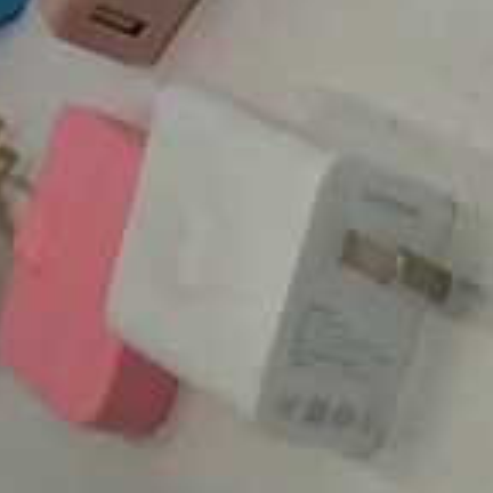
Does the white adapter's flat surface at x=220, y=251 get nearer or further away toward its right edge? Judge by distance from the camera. Nearer.
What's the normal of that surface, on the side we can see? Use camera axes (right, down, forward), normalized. x=-0.79, y=-0.22, z=-0.57
